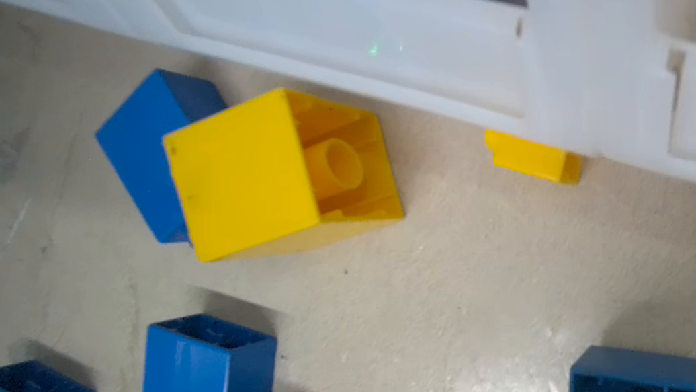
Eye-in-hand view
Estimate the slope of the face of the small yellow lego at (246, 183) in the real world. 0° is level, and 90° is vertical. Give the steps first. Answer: Normal (right, down, forward): [-0.67, 0.01, -0.74]
Up: [-0.67, 0.00, -0.74]
Result: 0°
